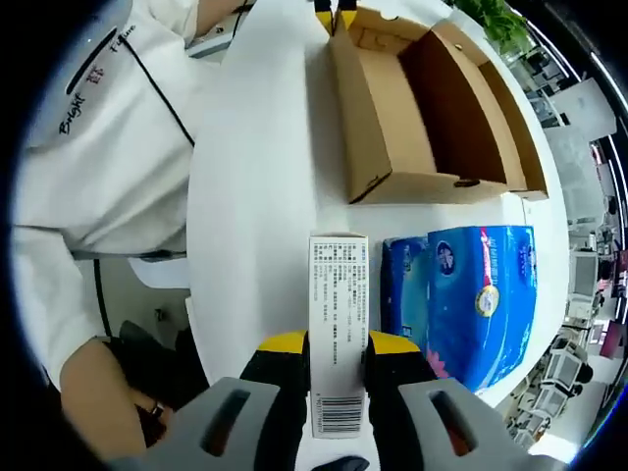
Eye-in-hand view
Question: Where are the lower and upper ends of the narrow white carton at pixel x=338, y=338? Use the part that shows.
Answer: x=335, y=438 and x=339, y=234

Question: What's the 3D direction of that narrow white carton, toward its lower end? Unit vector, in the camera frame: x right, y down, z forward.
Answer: x=-0.02, y=0.99, z=-0.15

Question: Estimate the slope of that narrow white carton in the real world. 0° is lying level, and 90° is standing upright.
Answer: 3°

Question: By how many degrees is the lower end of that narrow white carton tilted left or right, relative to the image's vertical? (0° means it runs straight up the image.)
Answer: 1° left

